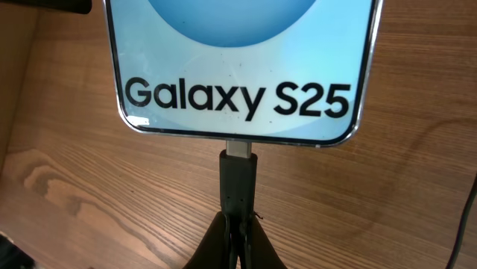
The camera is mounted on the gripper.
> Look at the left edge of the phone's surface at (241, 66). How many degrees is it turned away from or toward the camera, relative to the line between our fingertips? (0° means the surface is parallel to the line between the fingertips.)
Away by 9°.
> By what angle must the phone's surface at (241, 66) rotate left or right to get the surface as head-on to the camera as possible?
Turn it right by 8°.
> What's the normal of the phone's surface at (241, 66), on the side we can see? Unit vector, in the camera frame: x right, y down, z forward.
[-0.15, 0.28, -0.95]
